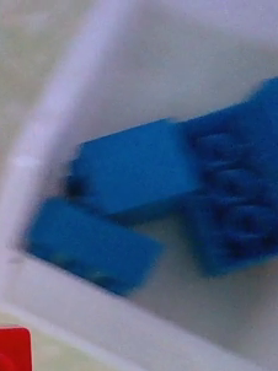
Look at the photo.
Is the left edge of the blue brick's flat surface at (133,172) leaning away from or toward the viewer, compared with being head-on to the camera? toward the viewer
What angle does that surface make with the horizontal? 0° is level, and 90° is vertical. 1 degree
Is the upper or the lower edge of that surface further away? the upper edge
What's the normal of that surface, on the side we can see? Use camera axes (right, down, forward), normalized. [0.23, -0.36, -0.91]
